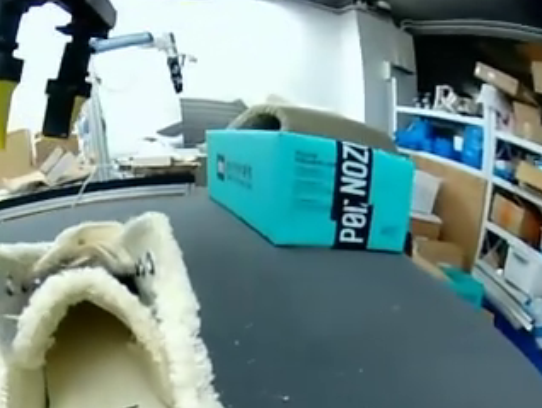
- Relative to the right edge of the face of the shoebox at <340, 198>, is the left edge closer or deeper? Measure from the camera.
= closer
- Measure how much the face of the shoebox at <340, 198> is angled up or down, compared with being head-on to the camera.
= down by 15 degrees
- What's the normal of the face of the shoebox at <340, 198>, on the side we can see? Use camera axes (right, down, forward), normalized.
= (0.39, 0.21, -0.90)
